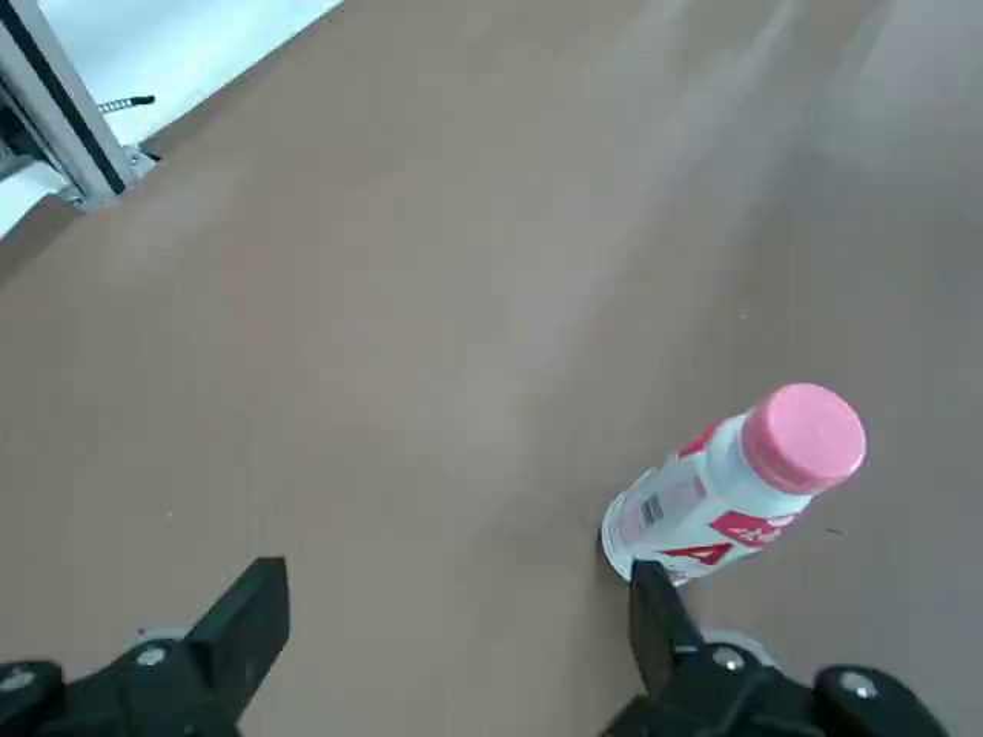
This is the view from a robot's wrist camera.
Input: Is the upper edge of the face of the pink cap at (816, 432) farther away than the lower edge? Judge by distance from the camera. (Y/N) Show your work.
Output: Normal (right, down, forward): x=0.07, y=-0.41, z=-0.91
Result: Y
